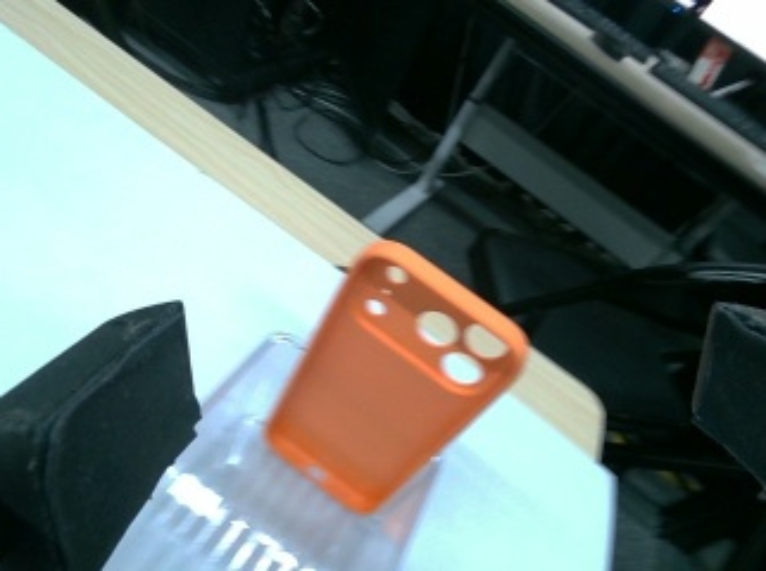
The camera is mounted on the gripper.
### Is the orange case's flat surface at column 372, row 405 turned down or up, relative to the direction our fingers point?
down

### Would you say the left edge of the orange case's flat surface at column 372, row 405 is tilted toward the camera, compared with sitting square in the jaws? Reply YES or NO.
NO

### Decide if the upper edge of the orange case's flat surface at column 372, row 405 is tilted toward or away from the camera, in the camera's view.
toward

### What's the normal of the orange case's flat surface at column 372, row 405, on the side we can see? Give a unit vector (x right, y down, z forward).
x=-0.40, y=0.45, z=-0.80

